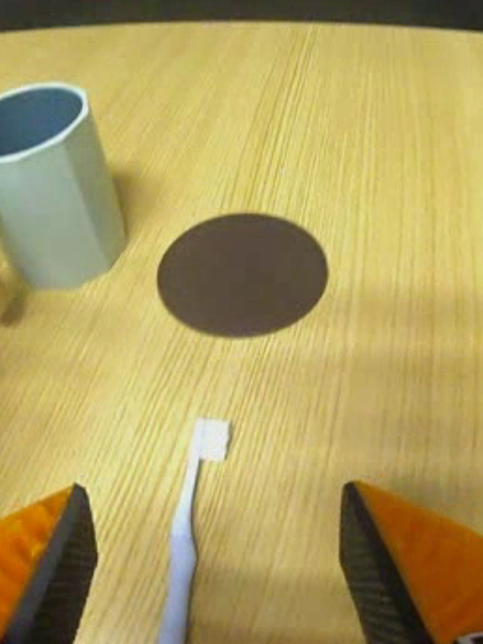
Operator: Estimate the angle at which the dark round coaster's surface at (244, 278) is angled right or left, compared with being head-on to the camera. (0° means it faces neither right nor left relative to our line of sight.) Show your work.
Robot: Normal (right, down, forward): [-0.08, -0.56, -0.82]
Result: 6° left
